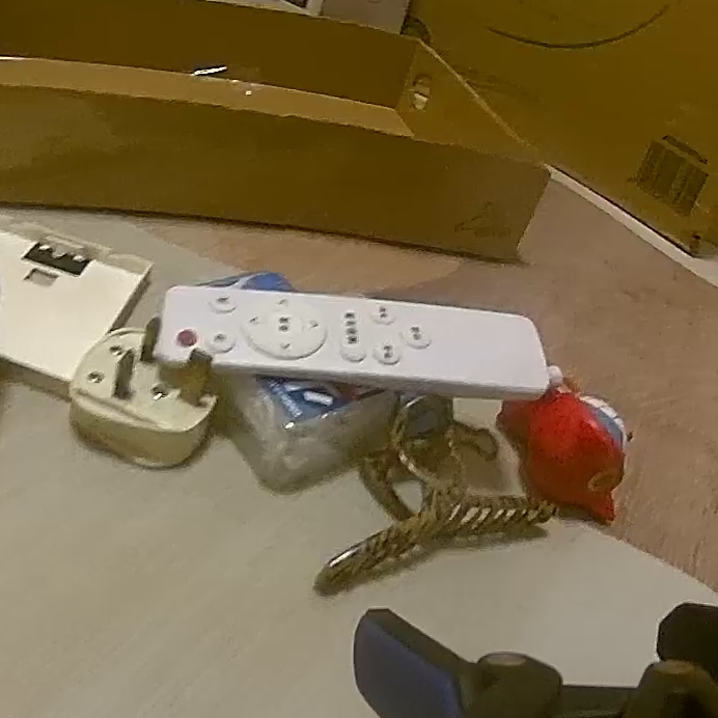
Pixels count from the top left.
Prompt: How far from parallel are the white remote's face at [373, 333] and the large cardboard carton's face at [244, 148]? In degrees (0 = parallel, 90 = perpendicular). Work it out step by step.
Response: Normal (right, down, forward): (0.20, -0.63, -0.75)
Other normal: (0.28, 0.68, -0.68)
Result: 82°

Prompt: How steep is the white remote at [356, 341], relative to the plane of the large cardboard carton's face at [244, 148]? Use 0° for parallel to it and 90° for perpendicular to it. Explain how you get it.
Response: Ends: left [159, 319]; right [551, 368]
Axis, right to left (right, down, forward): (-0.98, -0.11, -0.16)
Other normal: (0.28, 0.68, -0.68)
Result: 14°

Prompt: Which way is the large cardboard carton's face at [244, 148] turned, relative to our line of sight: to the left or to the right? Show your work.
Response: Normal (right, down, forward): (0.28, 0.68, -0.68)
Result: To the right

